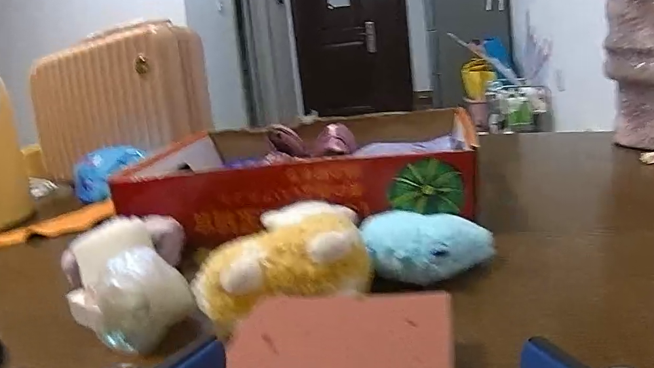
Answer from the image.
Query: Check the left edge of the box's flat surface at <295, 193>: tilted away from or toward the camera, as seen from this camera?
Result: away
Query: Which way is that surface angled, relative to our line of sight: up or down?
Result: down
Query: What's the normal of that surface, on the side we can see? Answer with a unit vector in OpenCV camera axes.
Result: [-0.20, 0.32, -0.92]
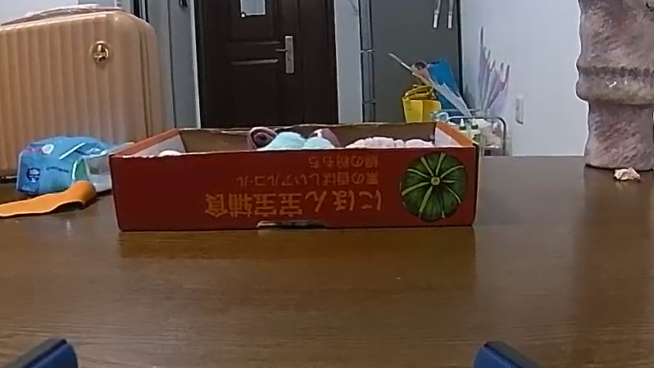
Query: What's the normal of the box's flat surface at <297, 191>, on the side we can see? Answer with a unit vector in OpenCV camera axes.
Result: [-0.04, 0.24, -0.97]
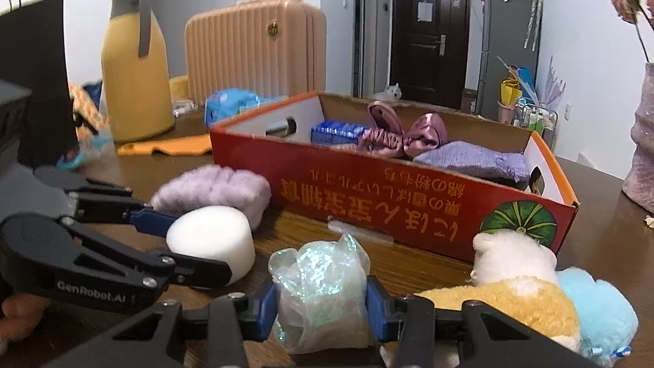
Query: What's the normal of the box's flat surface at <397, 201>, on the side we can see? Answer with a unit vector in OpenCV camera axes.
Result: [-0.45, 0.45, -0.77]
